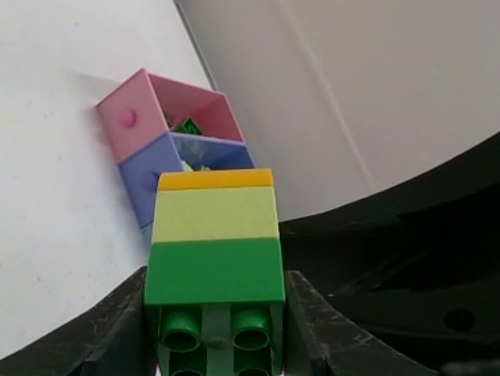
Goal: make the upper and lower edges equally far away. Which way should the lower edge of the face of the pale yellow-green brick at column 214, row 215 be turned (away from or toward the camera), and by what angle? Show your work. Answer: Normal (right, down, forward): [-0.05, -0.80, -0.60]
Result: Turn it 50 degrees away from the camera
